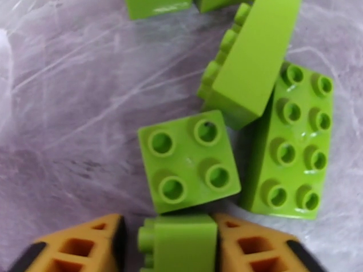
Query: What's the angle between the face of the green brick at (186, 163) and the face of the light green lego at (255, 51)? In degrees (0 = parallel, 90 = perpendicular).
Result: 3 degrees
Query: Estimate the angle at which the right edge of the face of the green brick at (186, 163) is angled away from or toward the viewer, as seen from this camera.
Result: 1 degree away
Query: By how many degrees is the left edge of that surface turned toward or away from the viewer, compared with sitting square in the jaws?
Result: 4 degrees away
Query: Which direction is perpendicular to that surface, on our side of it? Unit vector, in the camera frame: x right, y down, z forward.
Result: x=-0.01, y=-0.13, z=-0.99
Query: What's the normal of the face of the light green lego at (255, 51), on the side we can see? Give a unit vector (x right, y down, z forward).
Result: x=0.05, y=-0.13, z=-0.99
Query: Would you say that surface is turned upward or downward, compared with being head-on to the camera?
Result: Up
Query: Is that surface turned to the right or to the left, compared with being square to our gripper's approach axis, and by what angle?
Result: 2 degrees left
